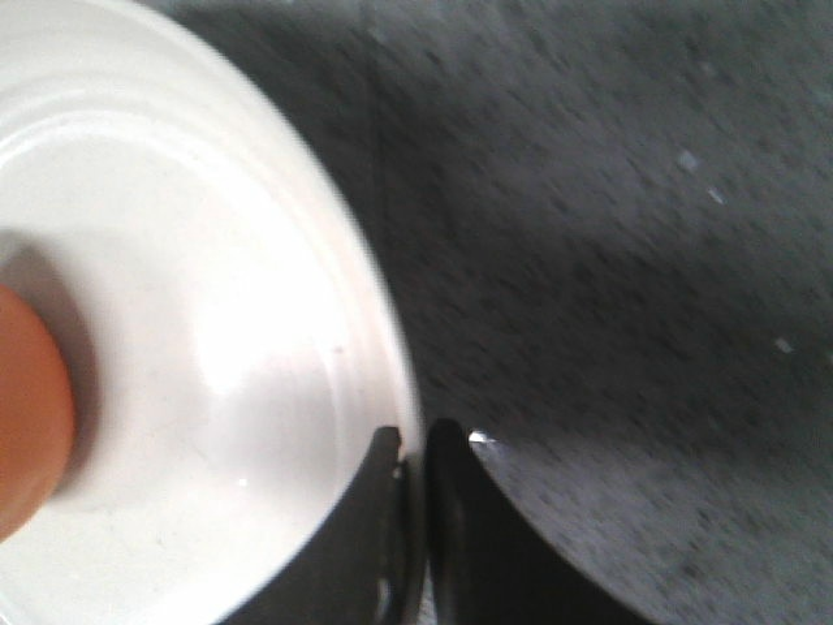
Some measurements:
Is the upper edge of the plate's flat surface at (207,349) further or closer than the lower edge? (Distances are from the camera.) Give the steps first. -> Normal (right, down, forward): x=-0.28, y=0.10, z=-0.95
Result: closer
